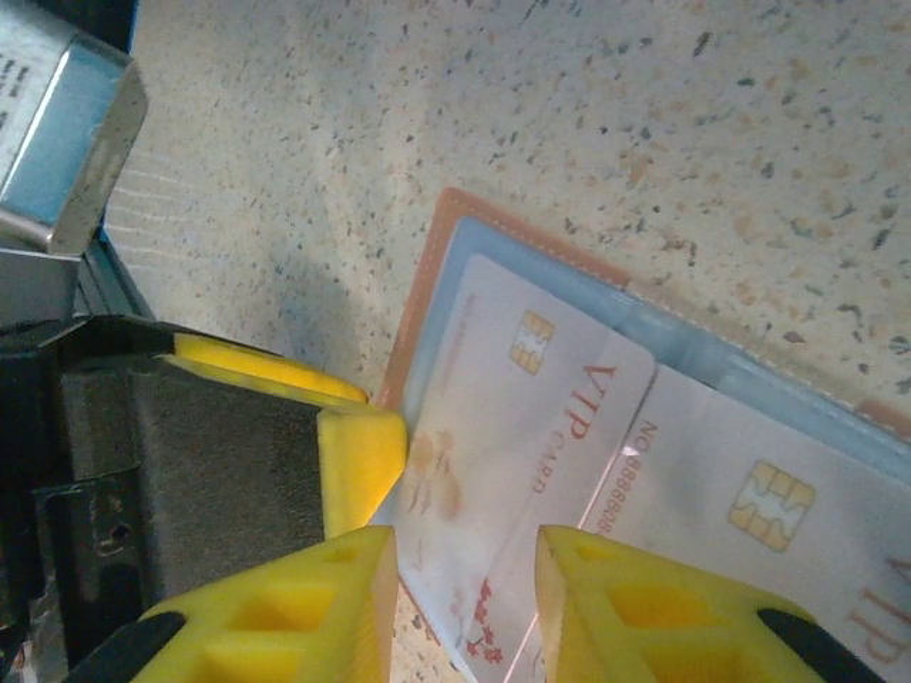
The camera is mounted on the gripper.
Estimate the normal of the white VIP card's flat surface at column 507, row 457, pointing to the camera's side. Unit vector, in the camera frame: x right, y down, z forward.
(-0.73, -0.05, -0.68)
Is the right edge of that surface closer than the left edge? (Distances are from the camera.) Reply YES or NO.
YES
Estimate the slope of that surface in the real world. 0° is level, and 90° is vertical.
0°
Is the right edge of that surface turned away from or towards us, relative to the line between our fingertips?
towards us
